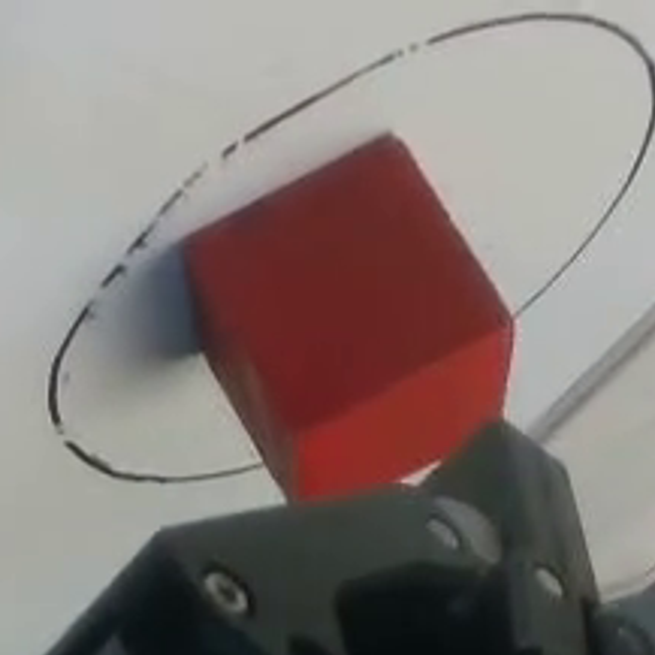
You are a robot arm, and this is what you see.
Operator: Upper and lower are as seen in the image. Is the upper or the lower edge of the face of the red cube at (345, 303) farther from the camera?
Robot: the upper edge
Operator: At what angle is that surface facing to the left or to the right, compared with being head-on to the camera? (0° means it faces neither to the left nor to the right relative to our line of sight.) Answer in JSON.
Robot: {"direction": "left", "degrees": 6}
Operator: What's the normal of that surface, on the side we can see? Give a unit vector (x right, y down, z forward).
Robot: [-0.10, -0.43, -0.90]
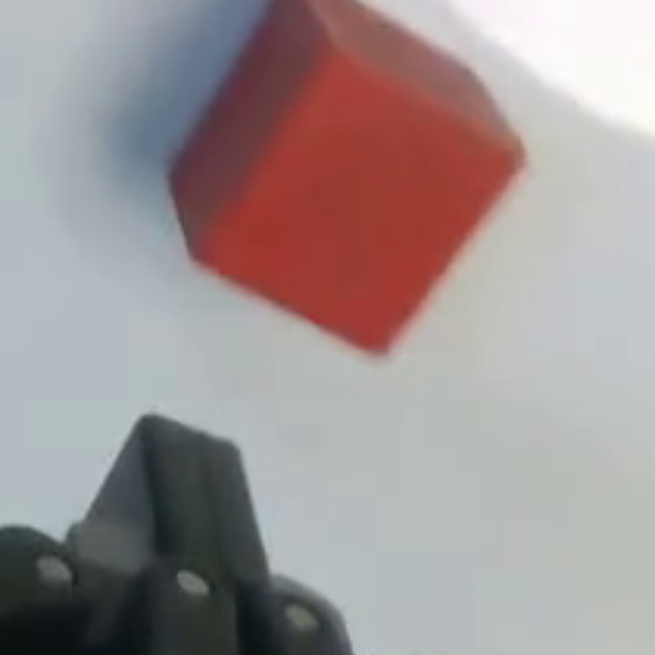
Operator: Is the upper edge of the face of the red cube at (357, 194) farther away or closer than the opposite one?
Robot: closer
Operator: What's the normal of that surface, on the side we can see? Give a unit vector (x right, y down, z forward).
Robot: [0.10, 0.50, -0.86]
